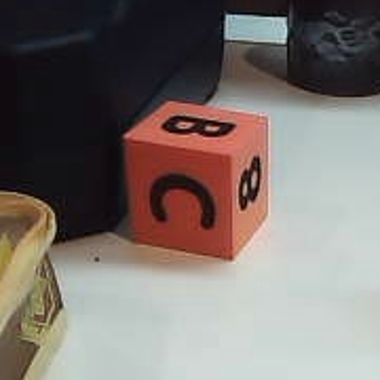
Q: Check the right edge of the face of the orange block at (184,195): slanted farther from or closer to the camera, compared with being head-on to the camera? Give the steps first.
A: Normal (right, down, forward): [-0.39, 0.36, -0.85]
Result: Closer to the camera
